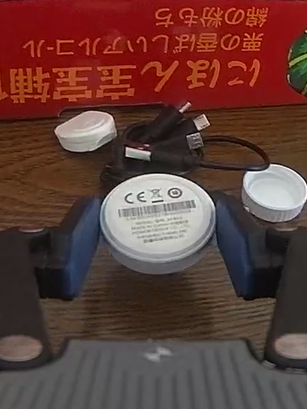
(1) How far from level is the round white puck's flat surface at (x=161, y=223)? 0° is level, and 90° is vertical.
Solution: 7 degrees
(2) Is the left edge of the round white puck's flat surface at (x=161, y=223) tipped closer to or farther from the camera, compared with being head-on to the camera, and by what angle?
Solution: 1 degree farther from the camera
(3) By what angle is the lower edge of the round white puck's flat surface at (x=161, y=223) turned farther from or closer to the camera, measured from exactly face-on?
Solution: 37 degrees closer to the camera
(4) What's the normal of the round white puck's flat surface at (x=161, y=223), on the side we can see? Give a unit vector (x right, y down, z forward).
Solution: [-0.03, -0.63, -0.77]
